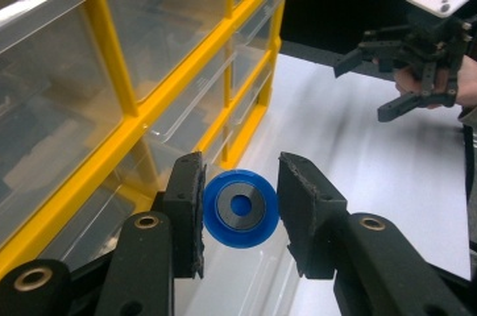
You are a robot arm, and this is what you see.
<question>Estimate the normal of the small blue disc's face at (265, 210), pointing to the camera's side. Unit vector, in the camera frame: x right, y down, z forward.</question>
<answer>(0.09, -0.30, -0.95)</answer>
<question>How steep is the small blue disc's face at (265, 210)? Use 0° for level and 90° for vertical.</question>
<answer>18°.</answer>
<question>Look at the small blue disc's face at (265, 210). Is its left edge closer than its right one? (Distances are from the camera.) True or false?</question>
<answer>True.</answer>
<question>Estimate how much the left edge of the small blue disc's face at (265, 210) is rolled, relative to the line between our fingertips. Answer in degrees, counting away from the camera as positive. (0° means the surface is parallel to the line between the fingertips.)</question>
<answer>-1</answer>
